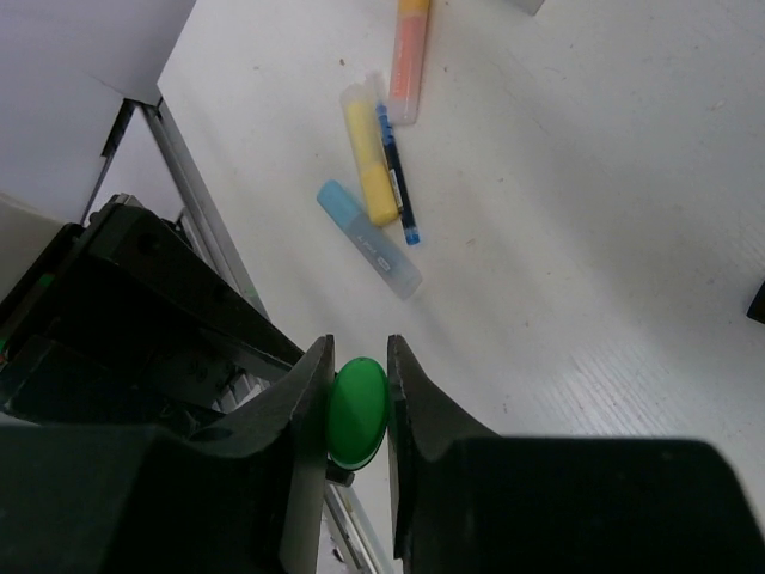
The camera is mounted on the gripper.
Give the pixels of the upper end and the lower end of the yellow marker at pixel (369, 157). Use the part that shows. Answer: (352, 84) and (385, 225)
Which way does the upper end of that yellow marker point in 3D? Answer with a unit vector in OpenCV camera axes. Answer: x=-0.21, y=-0.95, z=0.25
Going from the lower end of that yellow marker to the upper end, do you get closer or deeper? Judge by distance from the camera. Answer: deeper
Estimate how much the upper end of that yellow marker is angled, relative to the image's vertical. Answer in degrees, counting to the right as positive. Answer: -13
